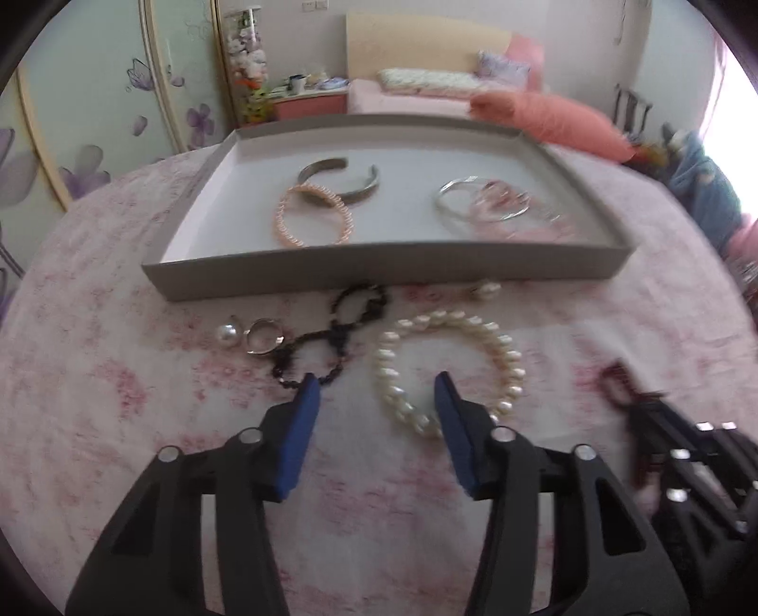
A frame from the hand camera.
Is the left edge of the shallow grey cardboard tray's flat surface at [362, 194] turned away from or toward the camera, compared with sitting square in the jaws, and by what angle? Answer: 1 deg away
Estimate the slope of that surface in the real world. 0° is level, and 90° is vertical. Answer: 0 deg
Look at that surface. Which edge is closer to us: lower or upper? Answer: Lower
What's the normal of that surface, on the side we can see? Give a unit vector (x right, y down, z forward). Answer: (0.01, -0.57, -0.82)
